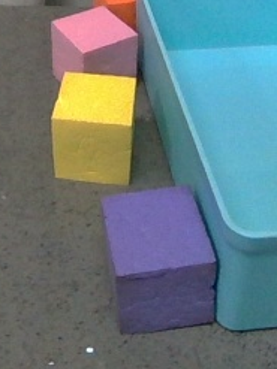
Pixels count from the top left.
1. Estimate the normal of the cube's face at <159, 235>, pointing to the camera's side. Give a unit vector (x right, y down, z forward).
(0.02, -0.68, -0.74)
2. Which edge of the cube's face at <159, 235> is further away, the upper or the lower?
the upper edge
